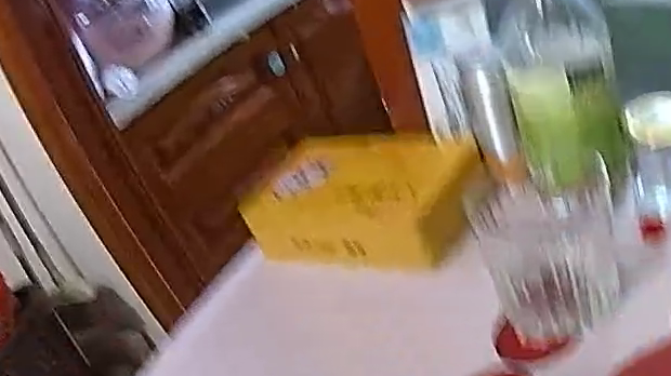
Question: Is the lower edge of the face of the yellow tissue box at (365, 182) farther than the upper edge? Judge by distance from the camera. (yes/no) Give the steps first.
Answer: Normal (right, down, forward): [-0.39, -0.79, -0.48]
Result: No.

